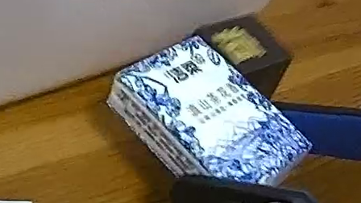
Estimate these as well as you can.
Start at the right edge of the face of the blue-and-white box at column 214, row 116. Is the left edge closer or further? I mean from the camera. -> closer
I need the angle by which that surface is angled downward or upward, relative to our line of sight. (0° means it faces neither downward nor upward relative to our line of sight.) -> 41 deg up
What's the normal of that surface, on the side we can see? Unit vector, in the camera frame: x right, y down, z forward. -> (0.26, -0.64, -0.72)
